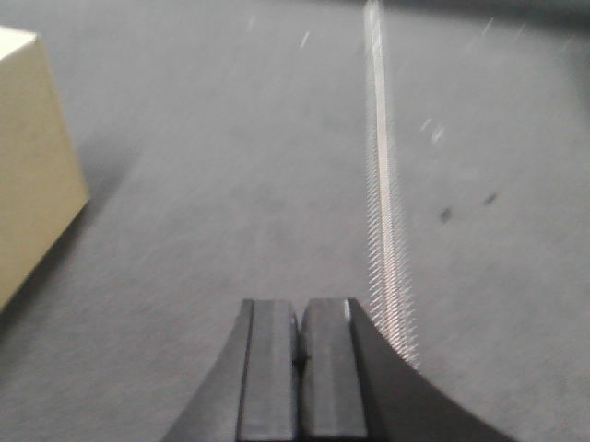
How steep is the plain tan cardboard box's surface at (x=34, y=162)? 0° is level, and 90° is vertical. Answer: 88°
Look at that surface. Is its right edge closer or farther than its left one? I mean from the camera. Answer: farther
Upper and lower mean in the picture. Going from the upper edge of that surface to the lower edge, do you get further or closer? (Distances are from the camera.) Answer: further
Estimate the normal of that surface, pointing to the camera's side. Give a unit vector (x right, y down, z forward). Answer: x=0.98, y=0.17, z=-0.08
